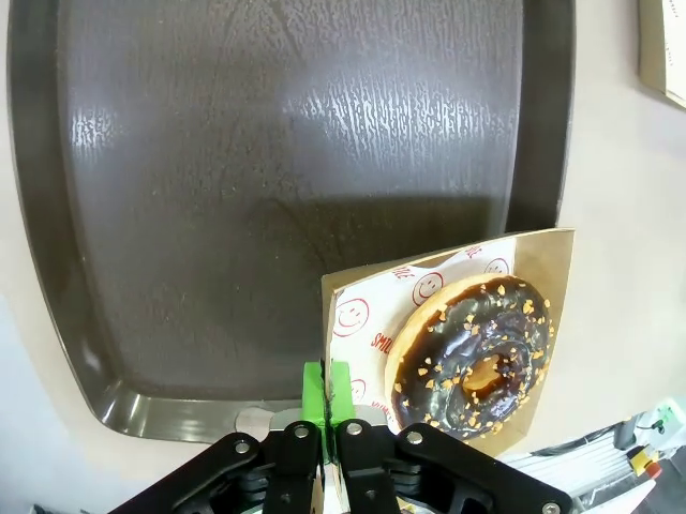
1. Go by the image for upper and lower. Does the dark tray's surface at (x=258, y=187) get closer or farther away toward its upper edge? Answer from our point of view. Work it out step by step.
Normal (right, down, forward): [0.10, 0.39, -0.91]
Result: Closer.
